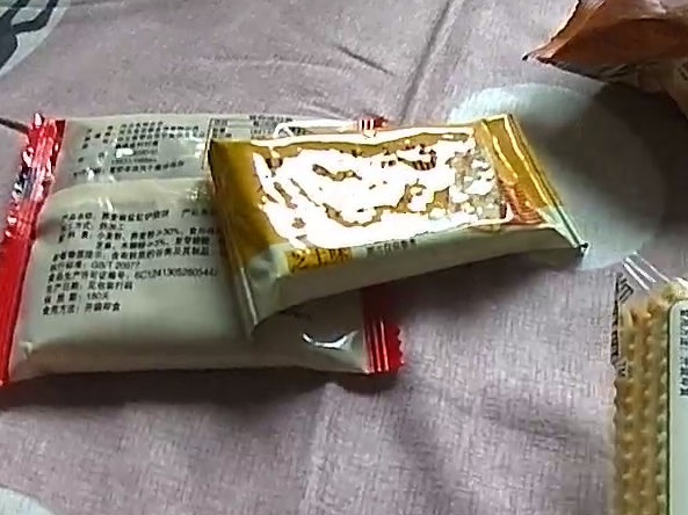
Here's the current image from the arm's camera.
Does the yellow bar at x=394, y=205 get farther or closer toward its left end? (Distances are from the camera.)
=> closer
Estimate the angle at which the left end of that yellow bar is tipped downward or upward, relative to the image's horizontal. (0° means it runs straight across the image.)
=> 7° down
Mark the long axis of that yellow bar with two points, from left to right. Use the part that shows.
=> x=211, y=232 and x=581, y=189
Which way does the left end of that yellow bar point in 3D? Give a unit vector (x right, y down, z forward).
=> (-0.89, 0.13, -0.44)
